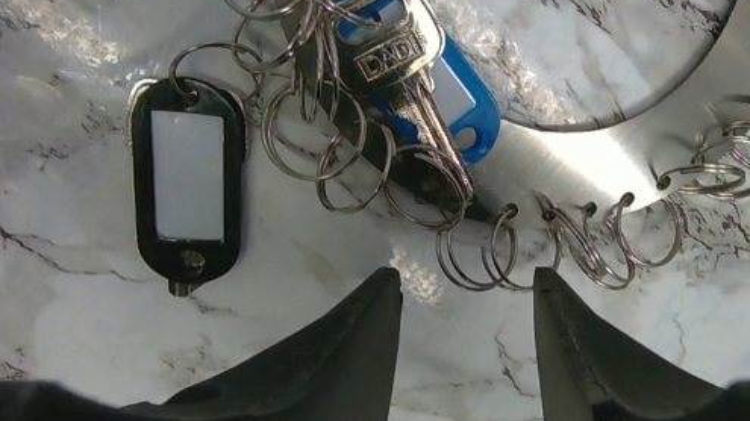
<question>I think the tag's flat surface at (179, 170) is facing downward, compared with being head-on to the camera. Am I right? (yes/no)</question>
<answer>Yes.</answer>
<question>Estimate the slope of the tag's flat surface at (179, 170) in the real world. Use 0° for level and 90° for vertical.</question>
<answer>3 degrees.</answer>
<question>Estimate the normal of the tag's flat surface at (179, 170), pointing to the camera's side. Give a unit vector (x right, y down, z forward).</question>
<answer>[0.14, 0.41, -0.90]</answer>
